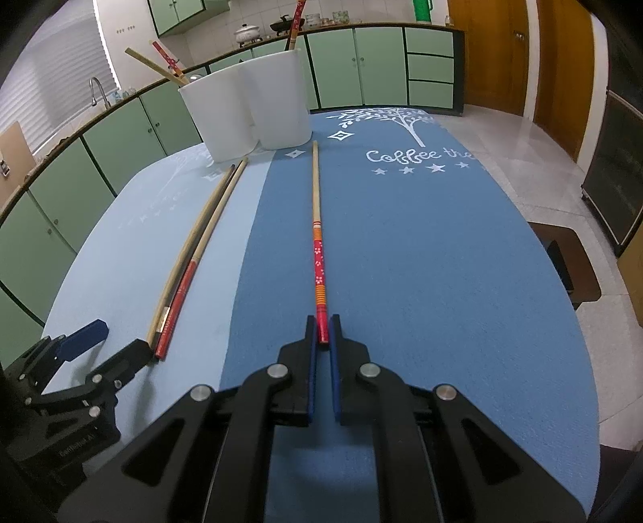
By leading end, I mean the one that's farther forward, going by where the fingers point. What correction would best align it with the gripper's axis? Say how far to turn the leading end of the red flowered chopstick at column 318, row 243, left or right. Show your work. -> Ends: upper column 314, row 141; lower column 322, row 346
Axis, lower to upper (right, down, forward): x=-0.04, y=-0.78, z=0.62
Fingers: x=0.00, y=-0.25, z=0.97
Result: Turn it 3° right.
